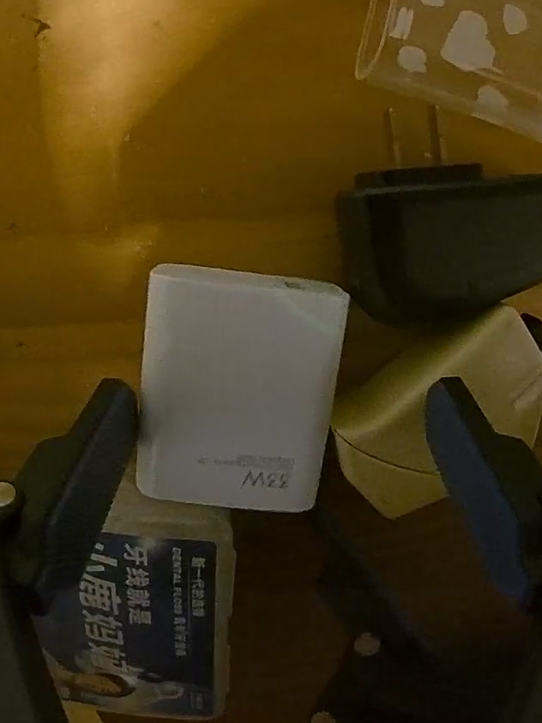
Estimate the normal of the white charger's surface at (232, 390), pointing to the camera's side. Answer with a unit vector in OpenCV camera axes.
[0.07, 0.29, -0.95]
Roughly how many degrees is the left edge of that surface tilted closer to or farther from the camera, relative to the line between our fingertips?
Closer to the camera by 4 degrees
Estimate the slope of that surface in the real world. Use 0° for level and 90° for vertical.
0 degrees
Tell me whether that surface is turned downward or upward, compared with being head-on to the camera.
Downward
